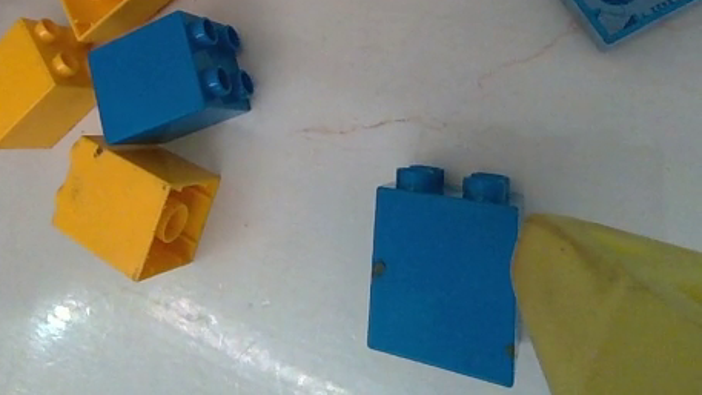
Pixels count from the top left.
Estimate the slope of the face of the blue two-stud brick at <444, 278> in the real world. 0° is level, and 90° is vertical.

1°

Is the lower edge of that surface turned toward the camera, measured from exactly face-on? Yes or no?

no

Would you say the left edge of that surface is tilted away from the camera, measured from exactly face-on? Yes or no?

yes

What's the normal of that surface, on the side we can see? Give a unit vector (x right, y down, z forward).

x=-0.30, y=0.09, z=-0.95

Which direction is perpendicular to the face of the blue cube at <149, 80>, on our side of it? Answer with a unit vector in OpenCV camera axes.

x=-0.27, y=0.10, z=-0.96

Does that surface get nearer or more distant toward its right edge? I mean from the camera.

nearer

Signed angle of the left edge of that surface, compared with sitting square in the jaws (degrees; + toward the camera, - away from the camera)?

-28

